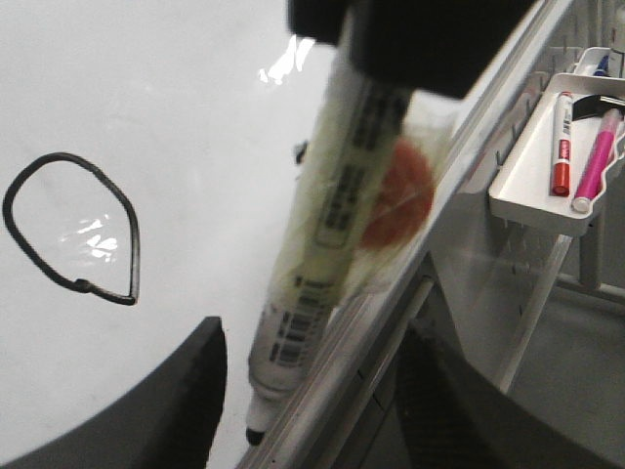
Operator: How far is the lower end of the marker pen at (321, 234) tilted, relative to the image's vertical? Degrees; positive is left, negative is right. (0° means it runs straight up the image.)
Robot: 18
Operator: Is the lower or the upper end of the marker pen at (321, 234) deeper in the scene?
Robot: The lower end.
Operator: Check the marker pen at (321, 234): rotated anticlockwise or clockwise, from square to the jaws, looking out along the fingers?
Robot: Clockwise.
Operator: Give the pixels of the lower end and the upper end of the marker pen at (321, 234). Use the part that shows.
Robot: (254, 444) and (385, 32)
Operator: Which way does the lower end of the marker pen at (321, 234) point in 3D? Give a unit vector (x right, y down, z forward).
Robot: (-0.24, 0.79, 0.57)
